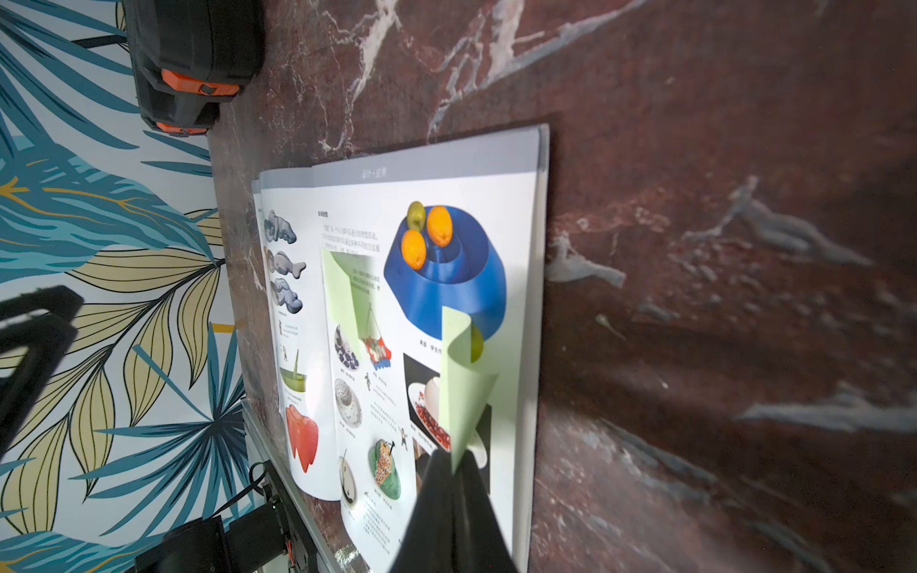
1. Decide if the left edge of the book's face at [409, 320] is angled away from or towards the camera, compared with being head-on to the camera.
away
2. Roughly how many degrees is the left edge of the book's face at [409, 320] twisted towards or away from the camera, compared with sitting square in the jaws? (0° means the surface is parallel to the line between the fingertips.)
45° away
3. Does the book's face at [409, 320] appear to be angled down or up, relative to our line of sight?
down
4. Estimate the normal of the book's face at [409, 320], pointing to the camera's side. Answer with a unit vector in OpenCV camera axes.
x=-0.69, y=0.16, z=-0.70
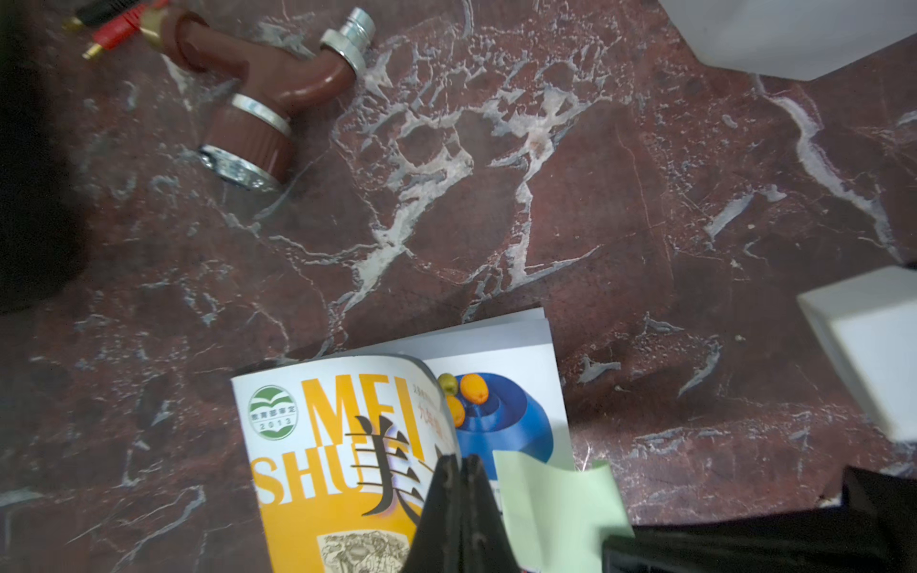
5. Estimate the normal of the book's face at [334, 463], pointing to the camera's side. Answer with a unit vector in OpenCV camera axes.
x=-0.18, y=0.11, z=-0.98
